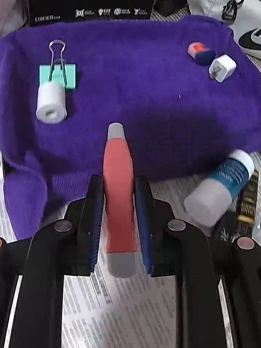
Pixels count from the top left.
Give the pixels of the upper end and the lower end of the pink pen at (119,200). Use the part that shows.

(115,122) and (123,277)

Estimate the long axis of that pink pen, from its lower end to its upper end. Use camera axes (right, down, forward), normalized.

[-0.06, -0.96, 0.26]

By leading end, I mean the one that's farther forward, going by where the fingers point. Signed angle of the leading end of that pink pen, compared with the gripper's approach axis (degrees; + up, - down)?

47

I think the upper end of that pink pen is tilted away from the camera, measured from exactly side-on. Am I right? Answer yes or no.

Yes

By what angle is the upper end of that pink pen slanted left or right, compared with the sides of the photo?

Left by 3 degrees

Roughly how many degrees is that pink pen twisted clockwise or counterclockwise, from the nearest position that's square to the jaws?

Counterclockwise by 3 degrees

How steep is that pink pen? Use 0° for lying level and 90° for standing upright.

6 degrees

